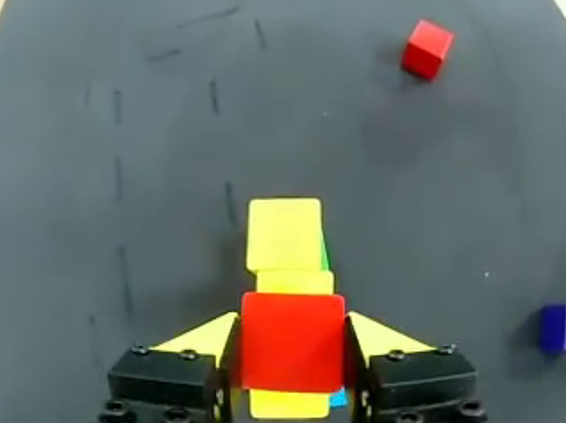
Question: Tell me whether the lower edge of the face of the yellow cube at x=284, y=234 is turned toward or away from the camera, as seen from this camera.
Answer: toward

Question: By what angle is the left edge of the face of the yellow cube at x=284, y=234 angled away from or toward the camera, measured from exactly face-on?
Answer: away by 3 degrees

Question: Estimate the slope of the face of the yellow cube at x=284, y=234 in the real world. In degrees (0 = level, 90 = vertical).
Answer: 1 degree

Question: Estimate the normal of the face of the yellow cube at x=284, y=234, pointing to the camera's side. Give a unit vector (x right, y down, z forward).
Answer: (-0.05, -0.27, -0.96)

